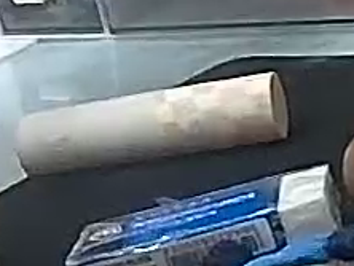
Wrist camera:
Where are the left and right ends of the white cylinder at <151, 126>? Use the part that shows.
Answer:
<16, 147> and <286, 105>
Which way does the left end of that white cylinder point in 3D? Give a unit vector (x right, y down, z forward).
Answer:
[-0.93, 0.15, 0.32]
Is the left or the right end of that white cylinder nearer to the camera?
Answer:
Right
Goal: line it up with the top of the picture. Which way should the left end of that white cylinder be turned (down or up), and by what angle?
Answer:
Turn it 9° up
